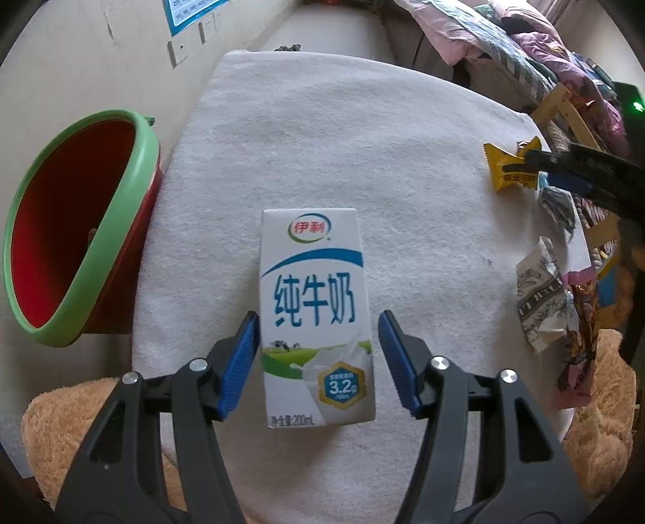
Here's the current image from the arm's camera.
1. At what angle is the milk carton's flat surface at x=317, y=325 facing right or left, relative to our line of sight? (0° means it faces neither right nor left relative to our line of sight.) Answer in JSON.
{"direction": "right", "degrees": 5}
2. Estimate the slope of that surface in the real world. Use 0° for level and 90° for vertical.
3 degrees
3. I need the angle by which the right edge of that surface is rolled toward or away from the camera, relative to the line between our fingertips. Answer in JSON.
{"direction": "away", "degrees": 5}
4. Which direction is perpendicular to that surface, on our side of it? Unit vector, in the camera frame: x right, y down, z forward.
[0.11, -0.33, -0.94]
